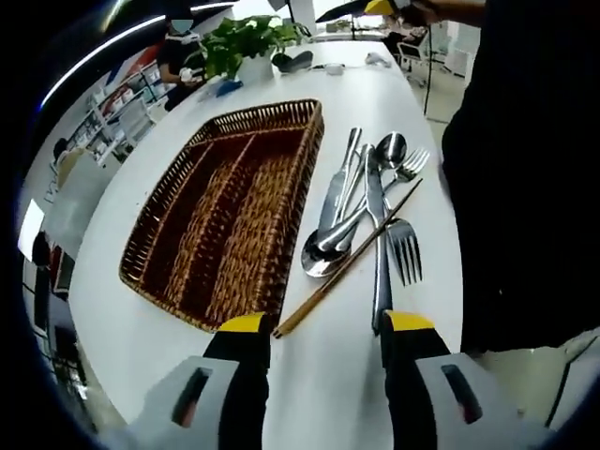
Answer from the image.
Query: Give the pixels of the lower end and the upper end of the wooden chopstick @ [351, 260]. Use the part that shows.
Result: [275, 337] and [421, 177]
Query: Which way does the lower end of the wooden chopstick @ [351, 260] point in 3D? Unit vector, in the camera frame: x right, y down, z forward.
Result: [-0.72, 0.66, -0.21]
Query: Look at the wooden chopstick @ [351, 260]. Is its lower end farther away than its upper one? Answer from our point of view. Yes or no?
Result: no
